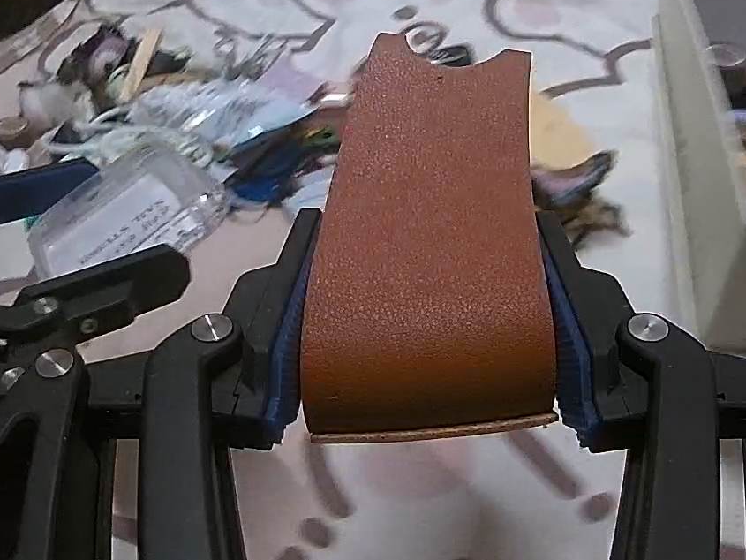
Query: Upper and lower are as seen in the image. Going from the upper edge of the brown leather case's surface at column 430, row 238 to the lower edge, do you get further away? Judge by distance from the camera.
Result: No.
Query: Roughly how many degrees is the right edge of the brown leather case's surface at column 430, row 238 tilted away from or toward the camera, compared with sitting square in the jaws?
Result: Toward by 1 degree.
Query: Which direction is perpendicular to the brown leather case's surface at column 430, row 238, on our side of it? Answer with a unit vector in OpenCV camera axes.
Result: (-0.09, -0.52, -0.85)
